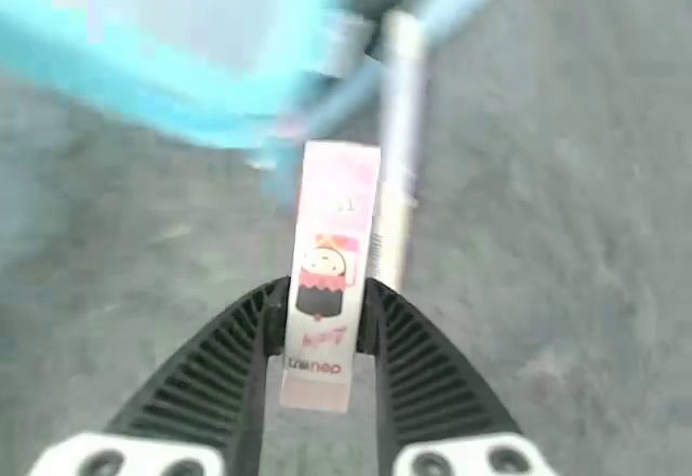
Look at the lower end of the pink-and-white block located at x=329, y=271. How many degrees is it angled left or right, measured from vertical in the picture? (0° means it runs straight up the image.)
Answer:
7 deg left
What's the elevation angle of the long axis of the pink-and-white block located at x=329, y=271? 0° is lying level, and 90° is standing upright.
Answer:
2 deg
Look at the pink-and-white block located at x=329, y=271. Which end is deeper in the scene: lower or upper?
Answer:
the lower end
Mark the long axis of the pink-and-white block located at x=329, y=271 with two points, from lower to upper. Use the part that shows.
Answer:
x=313, y=410 and x=344, y=142
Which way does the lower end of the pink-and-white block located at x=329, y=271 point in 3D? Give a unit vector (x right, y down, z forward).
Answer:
[-0.12, 0.98, 0.17]
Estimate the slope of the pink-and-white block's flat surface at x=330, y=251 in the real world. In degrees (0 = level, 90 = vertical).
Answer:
1 deg
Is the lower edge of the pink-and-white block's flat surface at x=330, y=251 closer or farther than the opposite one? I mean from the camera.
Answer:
farther
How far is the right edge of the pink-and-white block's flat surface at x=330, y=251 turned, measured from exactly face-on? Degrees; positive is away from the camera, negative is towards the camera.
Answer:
0
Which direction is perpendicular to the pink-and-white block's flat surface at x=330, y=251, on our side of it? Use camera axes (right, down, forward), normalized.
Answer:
[0.03, 0.16, -0.99]
